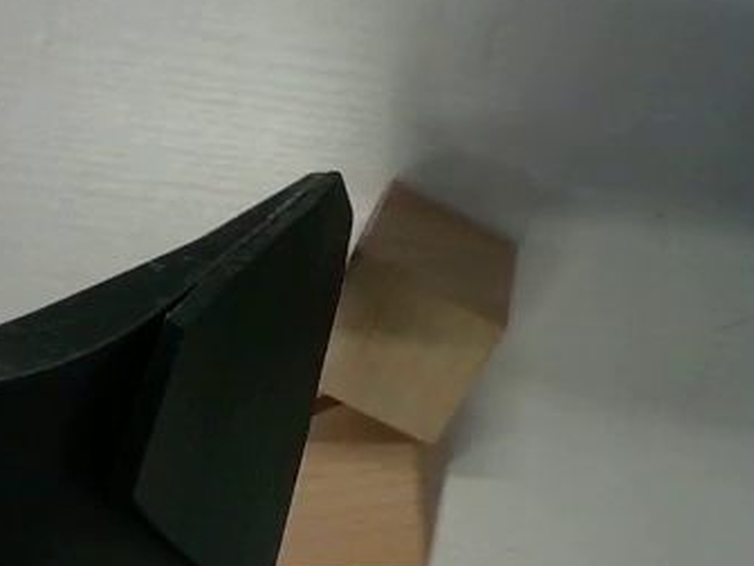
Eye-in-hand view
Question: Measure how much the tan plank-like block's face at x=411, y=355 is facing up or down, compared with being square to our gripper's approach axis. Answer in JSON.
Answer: {"direction": "up", "degrees": 38}

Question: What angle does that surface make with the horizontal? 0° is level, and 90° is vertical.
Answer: 6°

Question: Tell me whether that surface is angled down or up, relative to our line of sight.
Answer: down

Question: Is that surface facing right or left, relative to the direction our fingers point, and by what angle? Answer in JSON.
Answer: {"direction": "right", "degrees": 4}

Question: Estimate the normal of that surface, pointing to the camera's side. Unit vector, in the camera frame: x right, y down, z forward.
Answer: (-0.15, 0.41, -0.90)

